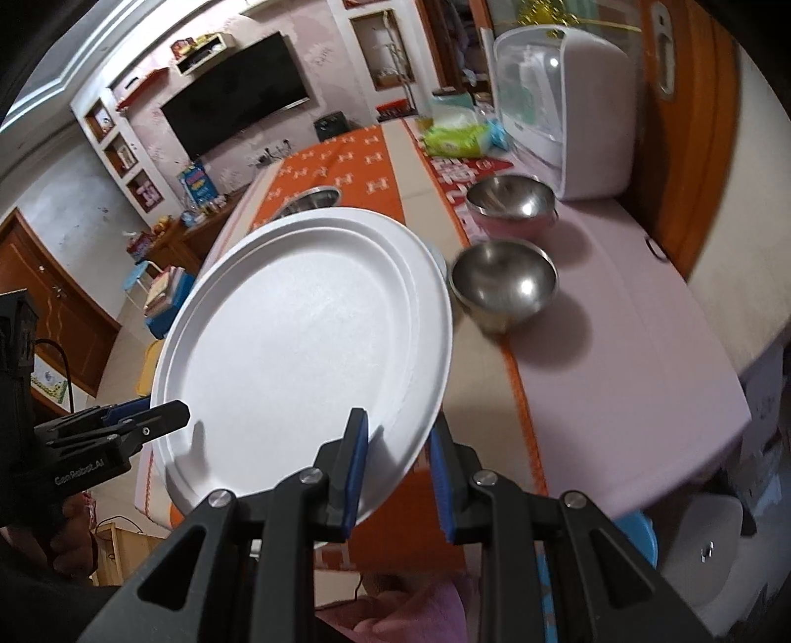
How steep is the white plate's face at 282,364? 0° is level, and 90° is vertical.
11 degrees
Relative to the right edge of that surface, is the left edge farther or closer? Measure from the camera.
farther
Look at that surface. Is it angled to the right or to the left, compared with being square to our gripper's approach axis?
to the left
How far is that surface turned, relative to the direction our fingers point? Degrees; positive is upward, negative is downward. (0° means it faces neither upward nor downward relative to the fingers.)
39
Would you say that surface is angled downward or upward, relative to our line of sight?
upward
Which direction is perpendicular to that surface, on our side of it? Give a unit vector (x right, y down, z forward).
(-0.33, -0.44, -0.84)
